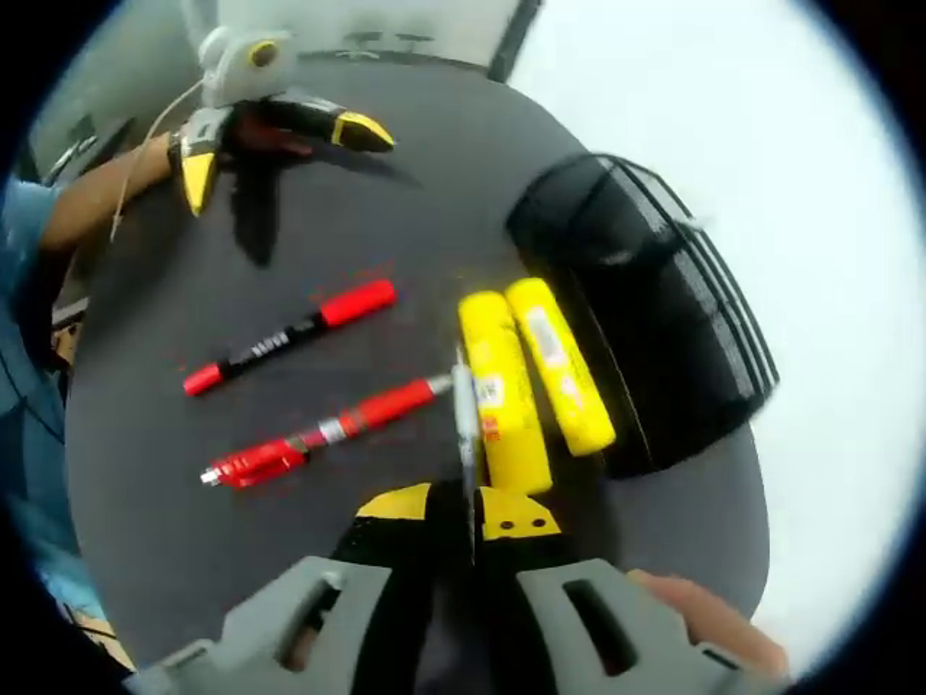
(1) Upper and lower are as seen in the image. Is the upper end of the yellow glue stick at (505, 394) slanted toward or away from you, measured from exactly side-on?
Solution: away from me
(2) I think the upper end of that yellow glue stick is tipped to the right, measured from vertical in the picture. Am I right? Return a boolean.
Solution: false
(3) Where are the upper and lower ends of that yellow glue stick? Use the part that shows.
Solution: (483, 291) and (523, 496)
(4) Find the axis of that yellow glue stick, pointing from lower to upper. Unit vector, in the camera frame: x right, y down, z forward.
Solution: (-0.15, -0.91, 0.39)
